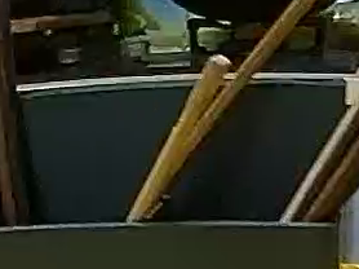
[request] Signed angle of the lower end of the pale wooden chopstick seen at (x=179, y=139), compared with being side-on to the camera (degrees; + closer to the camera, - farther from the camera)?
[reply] -32
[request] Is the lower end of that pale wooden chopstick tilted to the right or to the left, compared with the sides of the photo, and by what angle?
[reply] left by 27 degrees
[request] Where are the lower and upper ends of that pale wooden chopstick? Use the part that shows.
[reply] (x=137, y=224) and (x=223, y=56)
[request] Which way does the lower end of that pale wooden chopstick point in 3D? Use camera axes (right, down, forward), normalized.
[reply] x=-0.37, y=0.77, z=0.52
